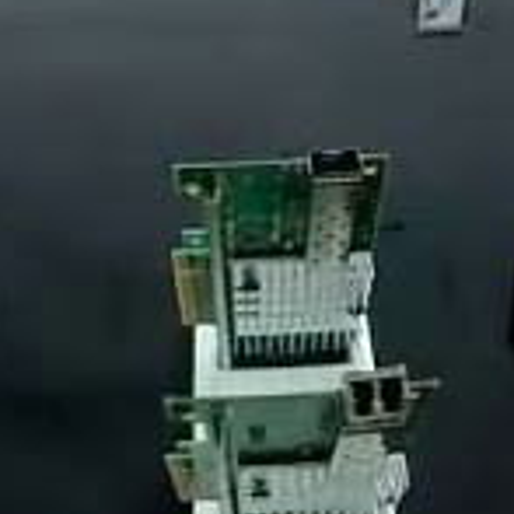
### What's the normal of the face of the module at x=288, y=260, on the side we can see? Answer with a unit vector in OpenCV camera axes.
[0.02, 0.80, -0.60]

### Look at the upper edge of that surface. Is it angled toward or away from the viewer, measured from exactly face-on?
Toward

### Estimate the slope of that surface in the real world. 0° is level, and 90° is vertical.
88°

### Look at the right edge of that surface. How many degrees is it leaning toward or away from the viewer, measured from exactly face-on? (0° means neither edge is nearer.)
Away by 5°

